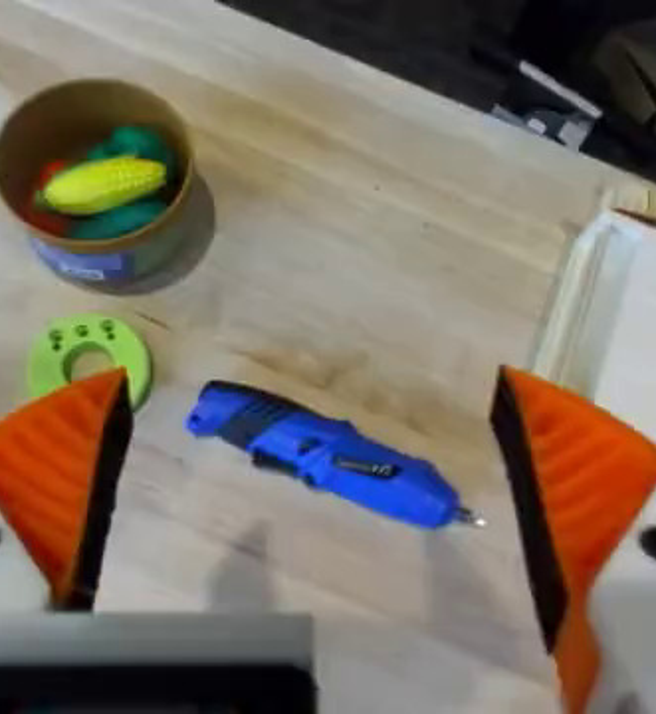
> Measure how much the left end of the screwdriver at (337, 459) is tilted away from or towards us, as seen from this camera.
0 deg.
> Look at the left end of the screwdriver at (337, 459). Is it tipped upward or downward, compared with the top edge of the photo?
Up.
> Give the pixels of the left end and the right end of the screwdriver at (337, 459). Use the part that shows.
(196, 398) and (485, 522)
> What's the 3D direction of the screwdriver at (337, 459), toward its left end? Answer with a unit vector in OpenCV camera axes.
(-0.92, -0.38, 0.07)
